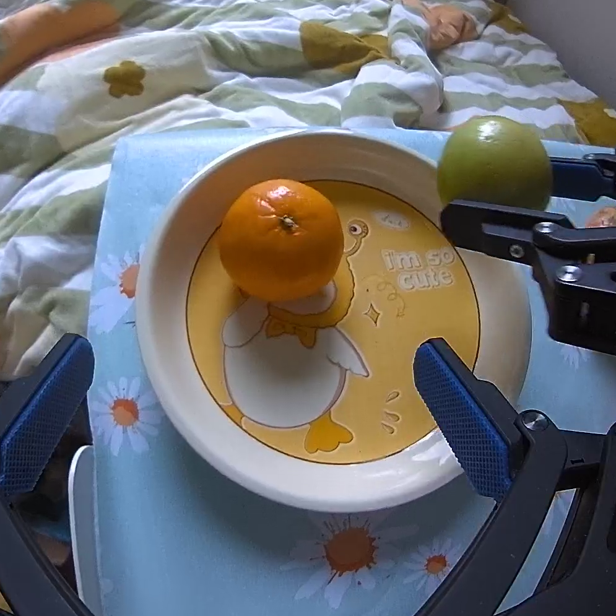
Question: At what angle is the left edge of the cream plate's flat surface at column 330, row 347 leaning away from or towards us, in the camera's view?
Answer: 13° towards us

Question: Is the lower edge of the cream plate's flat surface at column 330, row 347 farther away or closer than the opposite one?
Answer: closer

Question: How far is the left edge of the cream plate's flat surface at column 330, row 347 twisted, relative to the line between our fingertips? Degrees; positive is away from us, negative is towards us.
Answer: -1

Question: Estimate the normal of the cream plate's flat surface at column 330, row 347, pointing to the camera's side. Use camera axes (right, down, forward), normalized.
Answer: x=0.16, y=-0.34, z=-0.93

